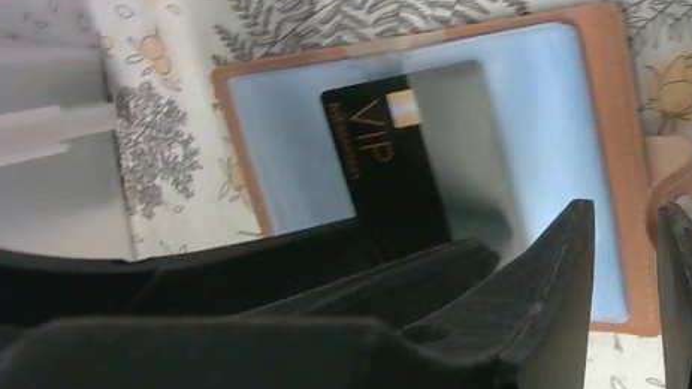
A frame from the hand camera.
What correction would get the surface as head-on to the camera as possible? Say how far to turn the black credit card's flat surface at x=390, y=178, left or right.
Turn it 27 degrees right

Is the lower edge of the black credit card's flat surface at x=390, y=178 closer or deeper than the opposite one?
Deeper

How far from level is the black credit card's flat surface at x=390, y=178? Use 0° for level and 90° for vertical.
10 degrees

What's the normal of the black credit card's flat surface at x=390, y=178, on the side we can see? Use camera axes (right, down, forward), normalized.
(-0.50, 0.28, -0.82)

